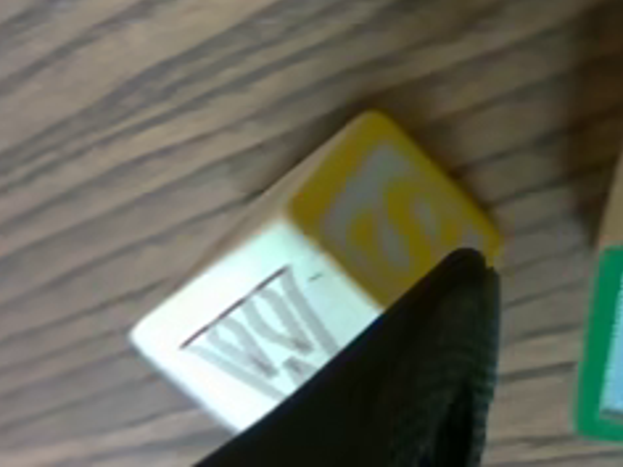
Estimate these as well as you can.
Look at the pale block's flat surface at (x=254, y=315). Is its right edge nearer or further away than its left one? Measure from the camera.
nearer

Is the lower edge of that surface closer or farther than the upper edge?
farther

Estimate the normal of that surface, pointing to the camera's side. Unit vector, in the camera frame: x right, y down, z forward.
(-0.42, 0.53, -0.74)

